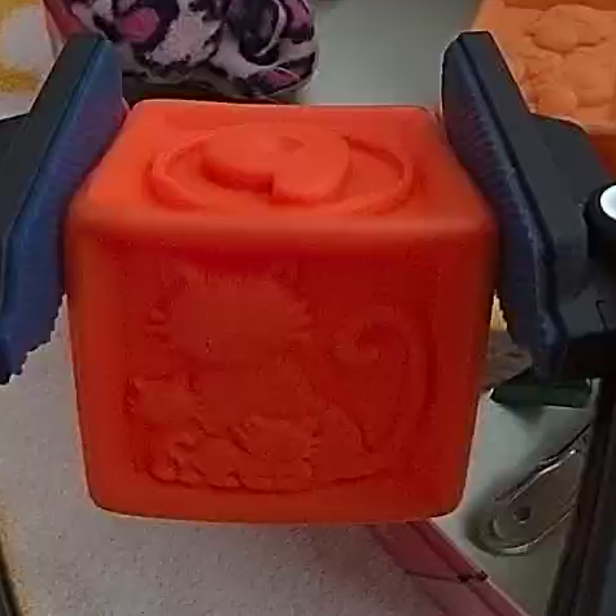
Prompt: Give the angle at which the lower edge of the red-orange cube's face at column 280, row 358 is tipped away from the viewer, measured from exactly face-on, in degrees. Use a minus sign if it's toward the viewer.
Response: 31

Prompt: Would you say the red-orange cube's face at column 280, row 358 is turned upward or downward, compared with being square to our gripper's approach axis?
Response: up

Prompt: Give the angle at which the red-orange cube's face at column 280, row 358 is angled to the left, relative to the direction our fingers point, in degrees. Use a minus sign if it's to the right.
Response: 1

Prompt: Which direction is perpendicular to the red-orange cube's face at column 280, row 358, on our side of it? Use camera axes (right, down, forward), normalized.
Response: [0.03, 0.45, -0.89]

